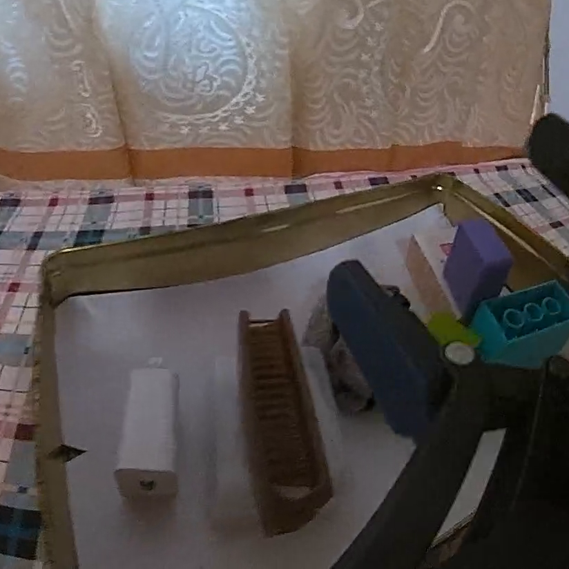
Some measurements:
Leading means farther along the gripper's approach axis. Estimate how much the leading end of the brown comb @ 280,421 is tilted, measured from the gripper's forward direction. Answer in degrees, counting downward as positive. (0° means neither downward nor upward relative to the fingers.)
-8
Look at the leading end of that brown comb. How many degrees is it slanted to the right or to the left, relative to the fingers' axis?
3° right
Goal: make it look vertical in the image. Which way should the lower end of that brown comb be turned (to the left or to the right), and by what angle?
turn it 10° left
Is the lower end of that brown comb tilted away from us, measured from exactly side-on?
no
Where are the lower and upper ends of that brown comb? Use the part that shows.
298,531 and 257,309
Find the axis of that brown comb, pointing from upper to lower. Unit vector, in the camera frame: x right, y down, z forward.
[0.22, 0.67, -0.71]
